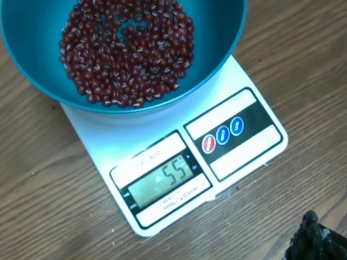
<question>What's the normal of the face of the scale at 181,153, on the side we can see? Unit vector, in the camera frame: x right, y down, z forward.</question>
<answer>[0.09, -0.16, -0.98]</answer>
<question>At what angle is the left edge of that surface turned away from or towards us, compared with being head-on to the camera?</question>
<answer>towards us by 7°</answer>
